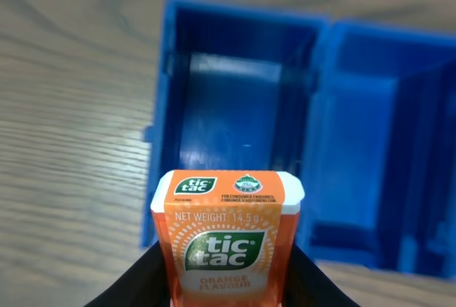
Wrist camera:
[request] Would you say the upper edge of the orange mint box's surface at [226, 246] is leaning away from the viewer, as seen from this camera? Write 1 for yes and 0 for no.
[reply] 0
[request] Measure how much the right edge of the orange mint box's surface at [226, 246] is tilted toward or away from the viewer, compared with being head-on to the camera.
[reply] 1 degree away
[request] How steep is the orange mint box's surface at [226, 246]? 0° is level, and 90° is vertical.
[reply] 25 degrees
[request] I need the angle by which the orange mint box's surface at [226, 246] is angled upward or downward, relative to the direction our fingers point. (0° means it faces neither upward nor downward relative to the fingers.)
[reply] 0 degrees
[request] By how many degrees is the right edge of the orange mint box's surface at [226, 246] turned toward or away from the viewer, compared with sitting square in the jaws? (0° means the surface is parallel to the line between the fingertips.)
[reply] 3 degrees away
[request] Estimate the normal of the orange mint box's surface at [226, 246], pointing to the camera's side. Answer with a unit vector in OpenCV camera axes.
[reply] x=0.01, y=0.45, z=-0.89
